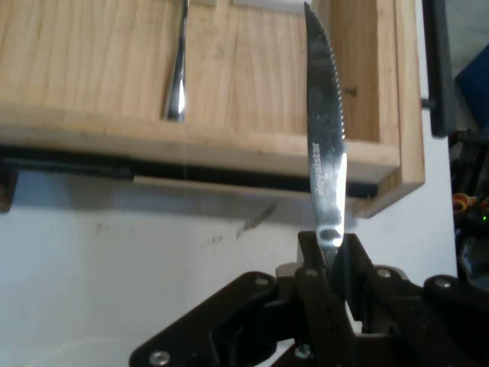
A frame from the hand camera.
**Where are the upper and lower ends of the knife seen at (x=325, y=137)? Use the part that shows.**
(x=316, y=1) and (x=335, y=266)

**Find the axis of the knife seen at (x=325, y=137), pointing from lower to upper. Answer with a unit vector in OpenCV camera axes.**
x=-0.03, y=-0.98, z=0.21

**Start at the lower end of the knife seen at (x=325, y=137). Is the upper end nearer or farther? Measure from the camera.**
farther

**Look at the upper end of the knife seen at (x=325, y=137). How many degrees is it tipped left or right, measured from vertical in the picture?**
4° left

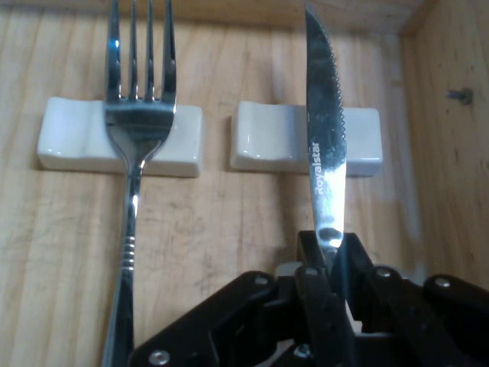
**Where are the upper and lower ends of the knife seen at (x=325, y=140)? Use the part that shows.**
(x=318, y=2) and (x=333, y=271)

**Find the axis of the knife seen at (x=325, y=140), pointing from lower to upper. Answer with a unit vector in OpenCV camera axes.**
x=0.00, y=-0.95, z=0.31

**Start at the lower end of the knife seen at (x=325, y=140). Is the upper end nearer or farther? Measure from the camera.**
farther

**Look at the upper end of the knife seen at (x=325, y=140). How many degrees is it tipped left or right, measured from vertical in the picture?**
3° left

